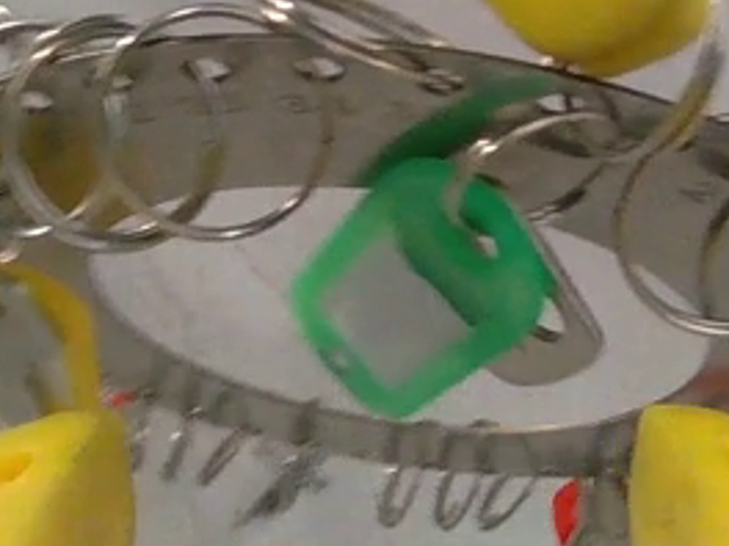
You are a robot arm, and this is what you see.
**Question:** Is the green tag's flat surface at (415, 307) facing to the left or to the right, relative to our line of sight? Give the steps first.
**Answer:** Normal (right, down, forward): (-0.34, 0.56, -0.76)
Result: Left

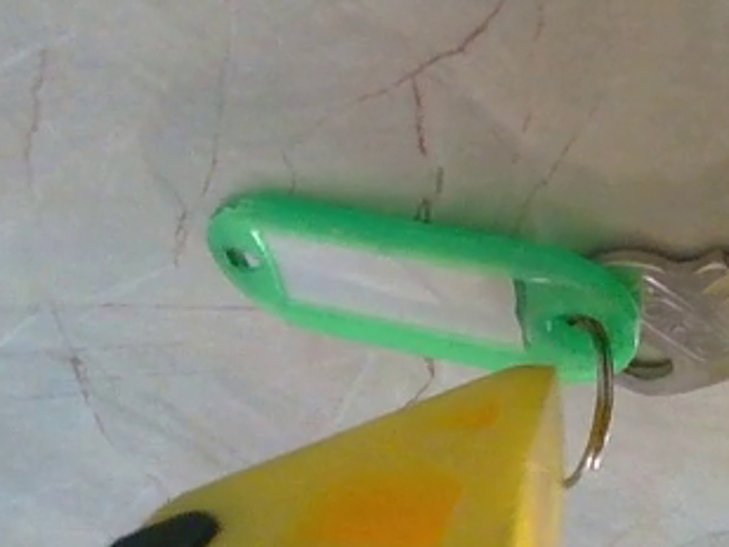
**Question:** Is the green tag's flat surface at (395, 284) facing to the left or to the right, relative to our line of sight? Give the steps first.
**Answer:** Normal (right, down, forward): (-0.33, 0.80, -0.51)
Result: Left

